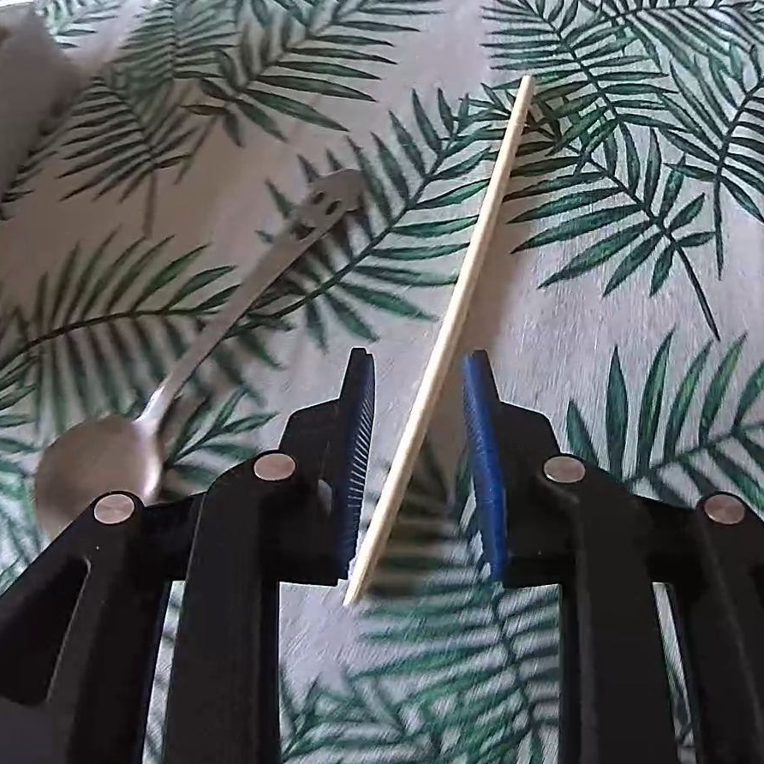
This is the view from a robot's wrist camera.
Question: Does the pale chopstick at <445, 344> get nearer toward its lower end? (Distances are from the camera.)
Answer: yes

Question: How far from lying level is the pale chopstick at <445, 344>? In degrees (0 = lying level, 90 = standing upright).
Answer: 1°

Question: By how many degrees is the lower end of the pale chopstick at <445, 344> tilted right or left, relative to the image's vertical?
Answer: left by 19°

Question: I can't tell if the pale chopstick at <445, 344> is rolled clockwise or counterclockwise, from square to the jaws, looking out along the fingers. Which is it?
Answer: clockwise

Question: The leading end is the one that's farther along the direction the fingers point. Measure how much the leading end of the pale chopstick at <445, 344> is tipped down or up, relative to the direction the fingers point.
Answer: up by 48°

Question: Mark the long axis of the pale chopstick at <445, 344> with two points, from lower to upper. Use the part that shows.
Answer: <349, 606> and <531, 77>

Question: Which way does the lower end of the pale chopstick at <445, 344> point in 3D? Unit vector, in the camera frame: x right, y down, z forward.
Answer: x=-0.35, y=0.92, z=-0.16

